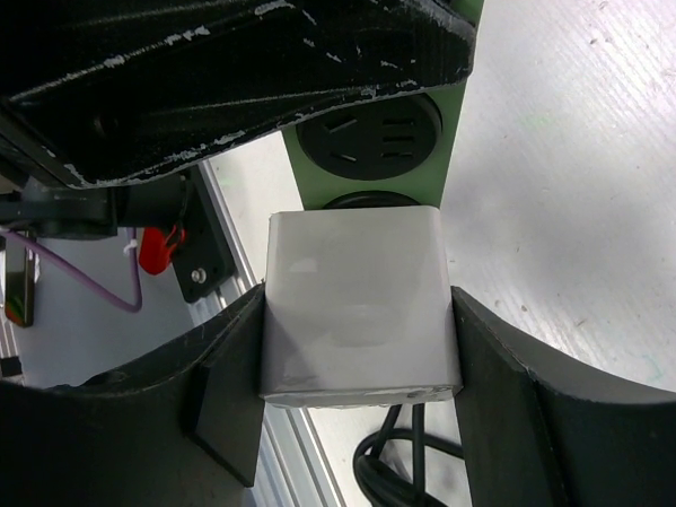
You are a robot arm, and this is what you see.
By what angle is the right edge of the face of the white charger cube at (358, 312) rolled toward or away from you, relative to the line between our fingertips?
Toward by 1°
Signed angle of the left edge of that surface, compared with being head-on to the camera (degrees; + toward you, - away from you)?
-3
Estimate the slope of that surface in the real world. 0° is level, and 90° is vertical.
40°
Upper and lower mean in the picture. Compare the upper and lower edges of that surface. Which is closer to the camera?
Lower
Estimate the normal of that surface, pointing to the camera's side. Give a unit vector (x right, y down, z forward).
x=-0.08, y=-0.41, z=-0.91
